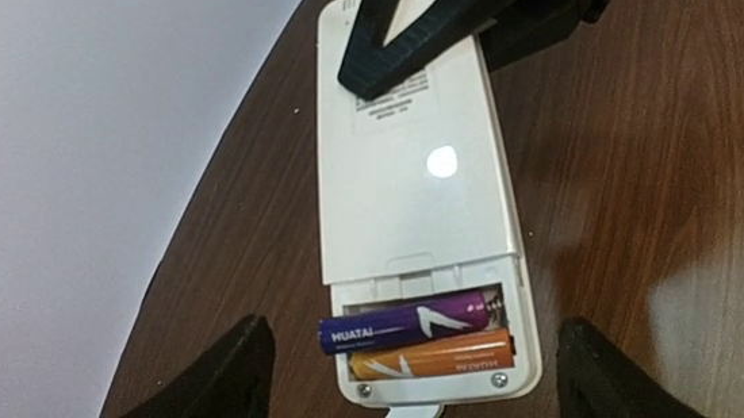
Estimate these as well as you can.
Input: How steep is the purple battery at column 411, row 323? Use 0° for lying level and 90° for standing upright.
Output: 10°
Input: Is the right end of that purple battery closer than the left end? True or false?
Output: true
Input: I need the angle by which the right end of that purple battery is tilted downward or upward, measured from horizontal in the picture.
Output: upward by 11°
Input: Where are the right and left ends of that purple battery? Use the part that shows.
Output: column 501, row 303 and column 319, row 338
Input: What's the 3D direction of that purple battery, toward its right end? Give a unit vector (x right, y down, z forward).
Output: (0.89, -0.26, -0.37)
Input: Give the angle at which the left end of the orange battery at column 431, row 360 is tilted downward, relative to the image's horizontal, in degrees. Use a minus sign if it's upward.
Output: 8
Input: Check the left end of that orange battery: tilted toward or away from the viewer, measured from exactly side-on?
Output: away from the viewer
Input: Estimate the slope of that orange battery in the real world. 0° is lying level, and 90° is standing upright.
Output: 5°
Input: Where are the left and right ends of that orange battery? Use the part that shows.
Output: column 350, row 369 and column 511, row 346
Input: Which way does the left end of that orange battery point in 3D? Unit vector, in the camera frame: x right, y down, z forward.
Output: (-0.86, 0.25, 0.45)
